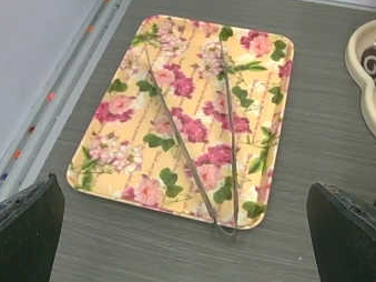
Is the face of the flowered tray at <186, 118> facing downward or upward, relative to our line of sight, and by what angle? up by 39°
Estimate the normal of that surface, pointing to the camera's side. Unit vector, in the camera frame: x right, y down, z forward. [-0.01, -0.59, -0.81]
